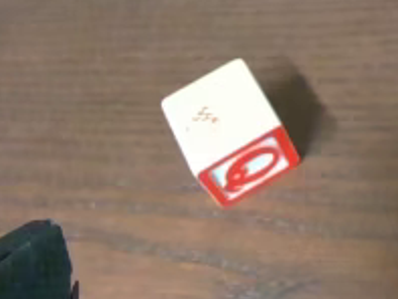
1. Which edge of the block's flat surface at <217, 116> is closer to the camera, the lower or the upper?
lower
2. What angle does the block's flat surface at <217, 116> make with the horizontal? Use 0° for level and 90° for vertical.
1 degree
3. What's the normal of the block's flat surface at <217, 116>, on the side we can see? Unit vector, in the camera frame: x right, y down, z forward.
x=-0.32, y=-0.43, z=-0.85
